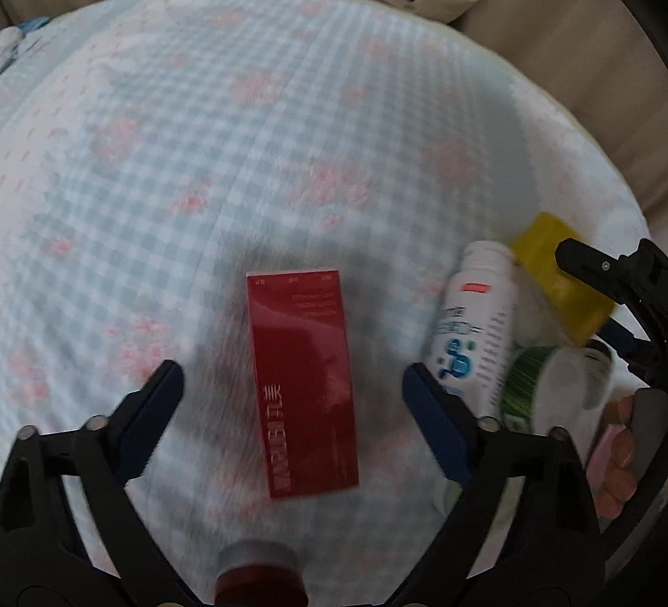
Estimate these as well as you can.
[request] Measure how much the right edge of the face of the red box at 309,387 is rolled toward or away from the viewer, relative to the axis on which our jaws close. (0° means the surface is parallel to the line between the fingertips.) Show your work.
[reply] Normal (right, down, forward): x=0.24, y=-0.15, z=-0.96
Line between the fingertips: x=0.99, y=0.00, z=0.15
Result: Away from the viewer by 5°.
